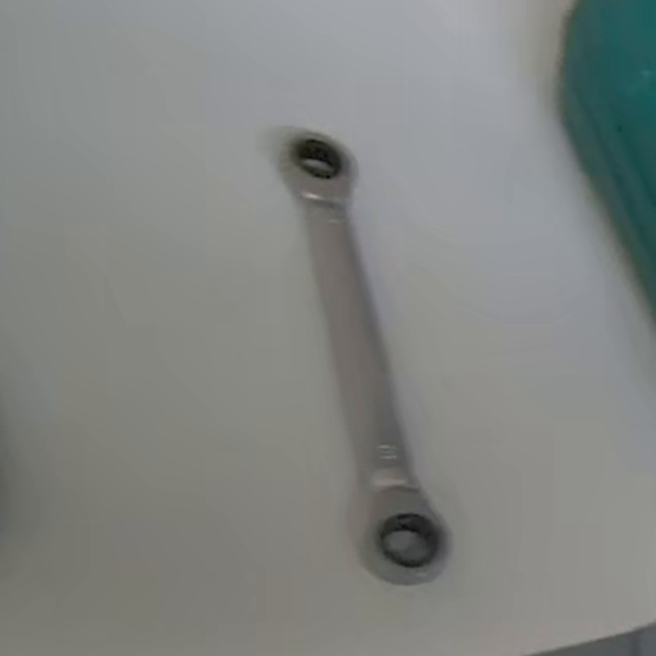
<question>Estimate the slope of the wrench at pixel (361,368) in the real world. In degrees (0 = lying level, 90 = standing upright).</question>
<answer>1 deg.</answer>
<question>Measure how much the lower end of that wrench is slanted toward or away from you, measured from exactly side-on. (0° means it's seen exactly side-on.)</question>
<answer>Toward by 30 deg.</answer>
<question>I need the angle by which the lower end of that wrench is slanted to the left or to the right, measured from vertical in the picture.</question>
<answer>Right by 13 deg.</answer>
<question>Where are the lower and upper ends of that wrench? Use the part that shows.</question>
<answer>(410,582) and (307,132)</answer>
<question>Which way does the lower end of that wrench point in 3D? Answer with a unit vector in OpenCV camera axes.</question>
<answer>[0.12, 0.85, -0.51]</answer>
